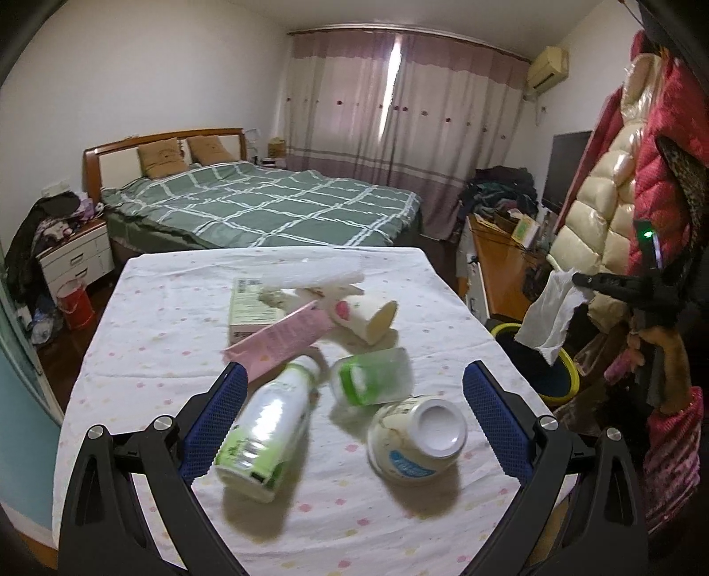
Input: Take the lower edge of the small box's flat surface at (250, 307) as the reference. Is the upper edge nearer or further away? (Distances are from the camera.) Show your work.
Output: Normal (right, down, forward): x=0.16, y=-0.83, z=-0.53
Result: further away
